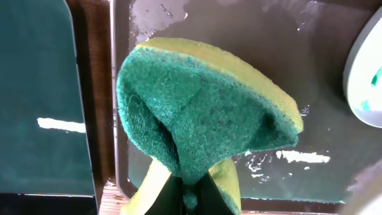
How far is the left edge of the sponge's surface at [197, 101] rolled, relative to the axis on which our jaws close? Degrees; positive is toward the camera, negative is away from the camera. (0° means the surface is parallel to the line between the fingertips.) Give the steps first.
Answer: Normal (right, down, forward): (-0.10, 0.46, -0.88)
Line between the fingertips: (1.00, 0.01, 0.00)
Result: -6
